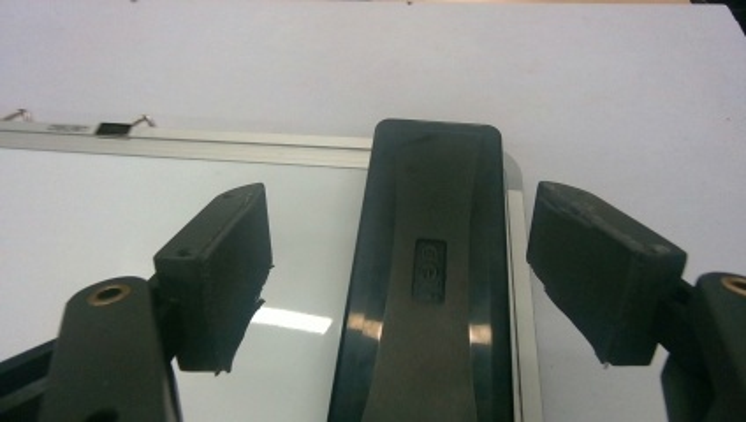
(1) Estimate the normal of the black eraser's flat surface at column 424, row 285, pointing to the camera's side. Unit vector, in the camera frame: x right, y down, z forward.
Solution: [-0.05, -0.49, -0.87]
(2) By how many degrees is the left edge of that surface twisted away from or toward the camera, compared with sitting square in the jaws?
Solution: Away by 3°
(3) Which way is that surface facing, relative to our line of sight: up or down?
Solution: Up
